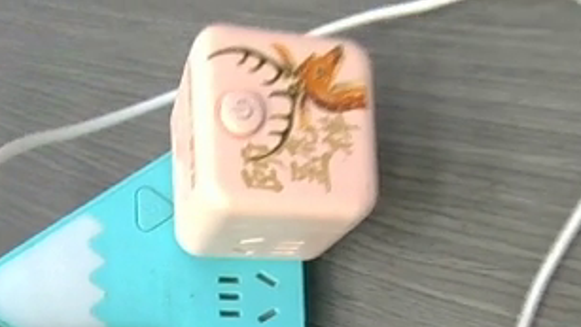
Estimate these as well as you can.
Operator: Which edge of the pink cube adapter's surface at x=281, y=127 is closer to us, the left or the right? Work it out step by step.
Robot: Normal (right, down, forward): [0.21, -0.30, -0.93]
Result: Left.
